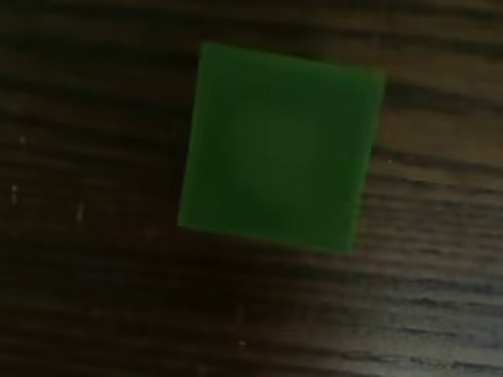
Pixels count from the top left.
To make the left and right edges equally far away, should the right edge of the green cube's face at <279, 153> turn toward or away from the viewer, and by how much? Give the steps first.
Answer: Normal (right, down, forward): x=0.04, y=0.01, z=-1.00
Result: Turn it 5° toward the viewer
